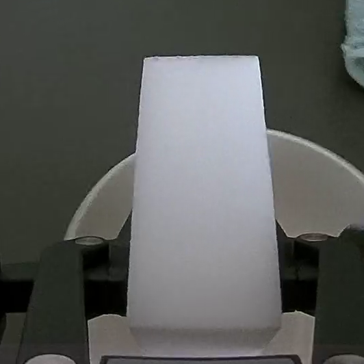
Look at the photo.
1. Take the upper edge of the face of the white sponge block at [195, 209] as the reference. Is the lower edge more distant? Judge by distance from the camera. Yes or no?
No.
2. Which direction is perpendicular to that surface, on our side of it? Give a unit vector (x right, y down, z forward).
(-0.02, -0.42, -0.91)
